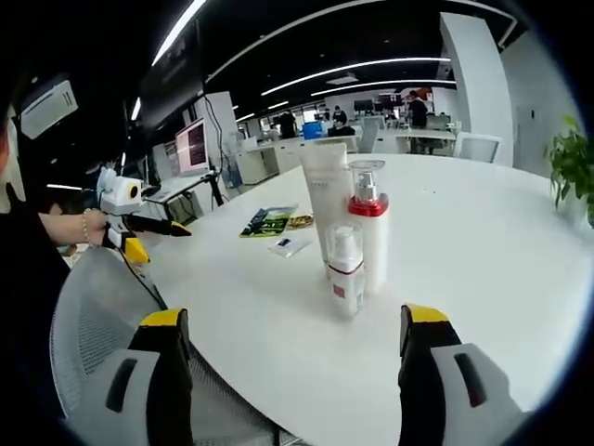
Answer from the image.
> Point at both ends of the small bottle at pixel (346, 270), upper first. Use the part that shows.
(341, 223) and (348, 317)
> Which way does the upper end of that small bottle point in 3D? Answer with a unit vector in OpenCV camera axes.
(-0.18, -0.92, -0.34)
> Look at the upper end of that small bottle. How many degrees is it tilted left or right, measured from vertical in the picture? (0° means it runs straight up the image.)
4 degrees left
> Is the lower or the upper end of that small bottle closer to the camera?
the upper end
